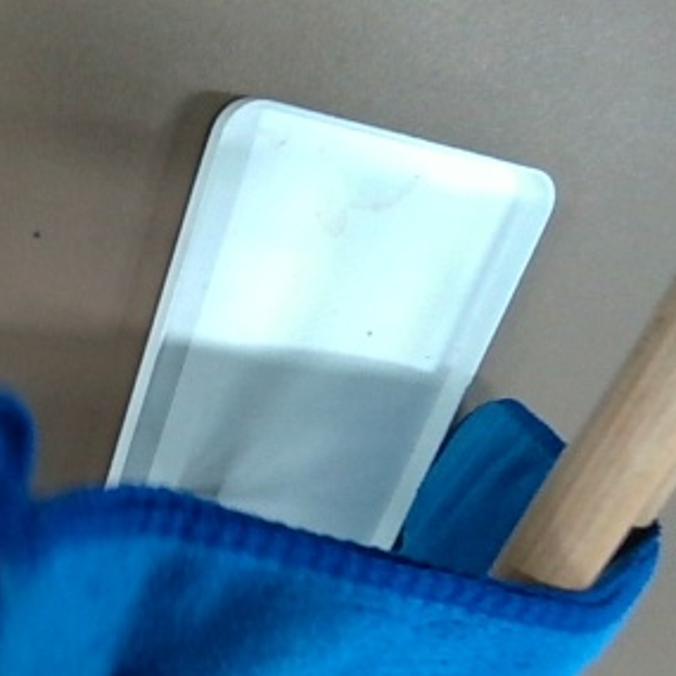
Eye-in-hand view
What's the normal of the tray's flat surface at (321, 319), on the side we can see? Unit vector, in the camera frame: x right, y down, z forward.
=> (0.44, 0.39, -0.81)
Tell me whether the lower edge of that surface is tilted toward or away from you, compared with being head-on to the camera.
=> Away.
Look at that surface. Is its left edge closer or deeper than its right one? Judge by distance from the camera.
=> Closer.
